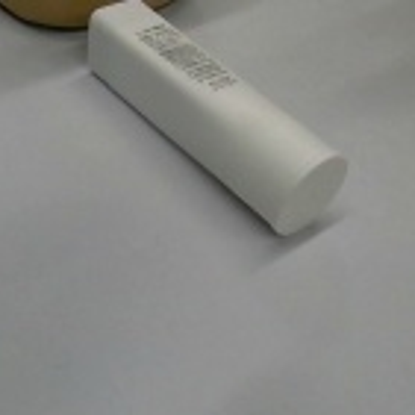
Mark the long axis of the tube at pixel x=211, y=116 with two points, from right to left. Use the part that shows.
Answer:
x=325, y=211 and x=91, y=16
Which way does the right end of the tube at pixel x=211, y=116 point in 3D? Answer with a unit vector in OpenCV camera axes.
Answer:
[0.65, 0.60, -0.47]
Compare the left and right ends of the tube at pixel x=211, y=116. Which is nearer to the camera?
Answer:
the right end
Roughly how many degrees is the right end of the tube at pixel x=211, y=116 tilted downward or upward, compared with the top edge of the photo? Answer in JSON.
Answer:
{"direction": "down", "degrees": 40}
